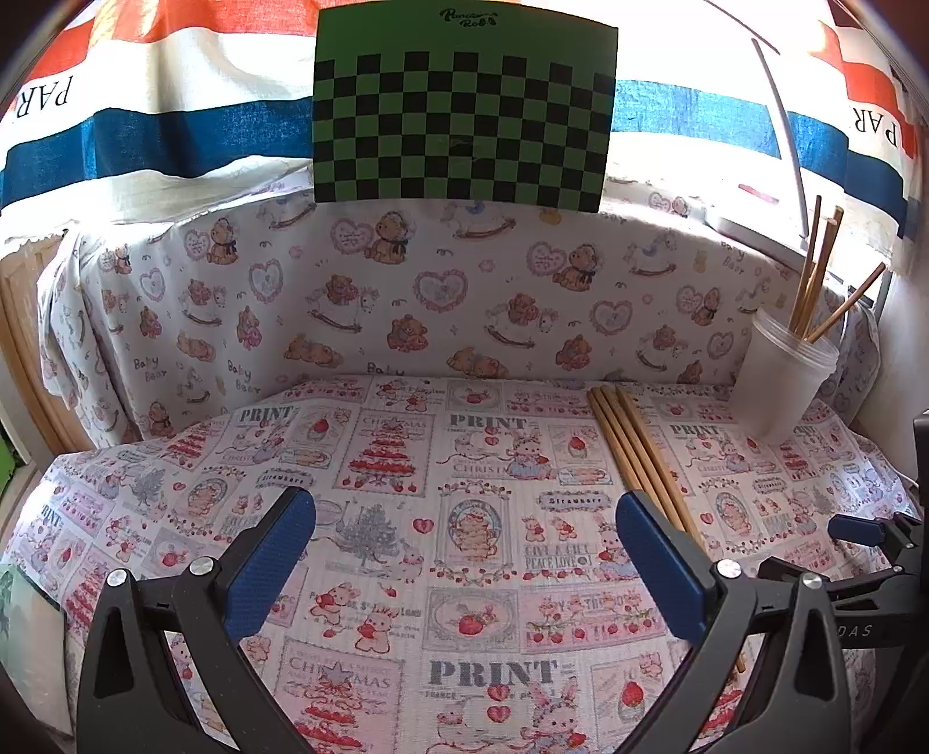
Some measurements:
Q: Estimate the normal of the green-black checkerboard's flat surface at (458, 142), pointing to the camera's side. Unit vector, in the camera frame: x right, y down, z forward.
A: [0.04, 0.61, -0.79]
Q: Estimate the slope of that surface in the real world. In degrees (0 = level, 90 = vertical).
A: 86°
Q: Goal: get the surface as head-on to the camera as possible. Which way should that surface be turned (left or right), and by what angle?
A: turn it 2° left
